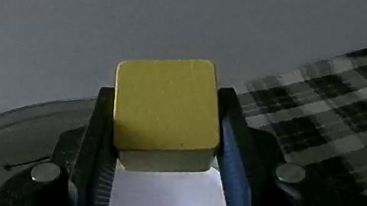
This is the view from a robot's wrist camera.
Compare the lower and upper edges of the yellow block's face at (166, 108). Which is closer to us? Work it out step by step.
Normal (right, down, forward): [0.04, -0.34, -0.94]
Result: The lower edge.

